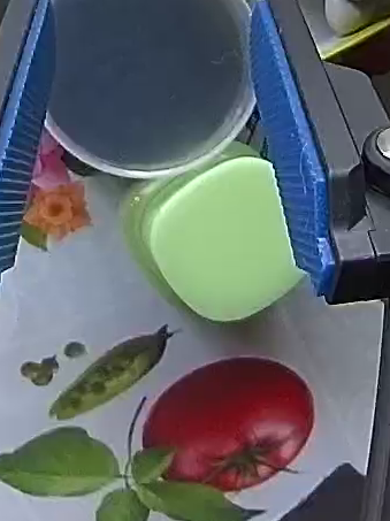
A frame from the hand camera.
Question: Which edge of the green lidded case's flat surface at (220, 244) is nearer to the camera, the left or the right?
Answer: Left

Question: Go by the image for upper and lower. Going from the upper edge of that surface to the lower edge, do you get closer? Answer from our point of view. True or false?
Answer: False

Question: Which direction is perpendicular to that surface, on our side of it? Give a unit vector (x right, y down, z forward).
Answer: (0.22, 0.20, -0.95)

